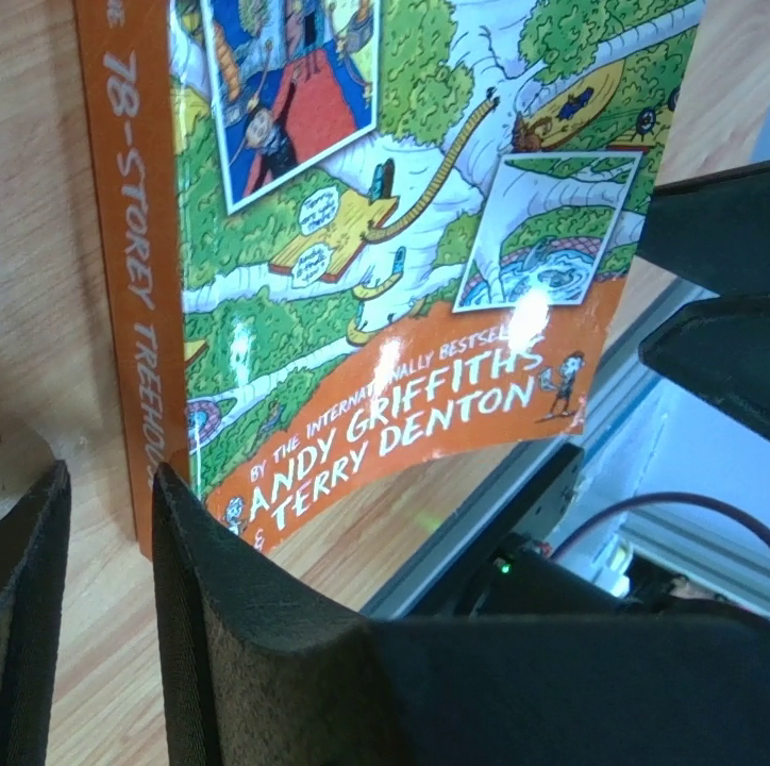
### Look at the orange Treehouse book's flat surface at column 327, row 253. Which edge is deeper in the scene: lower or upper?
lower

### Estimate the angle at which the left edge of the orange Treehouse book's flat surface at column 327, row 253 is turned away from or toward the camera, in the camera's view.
50 deg toward

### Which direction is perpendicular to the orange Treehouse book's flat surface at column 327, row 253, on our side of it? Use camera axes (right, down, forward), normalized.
[0.75, 0.46, -0.48]

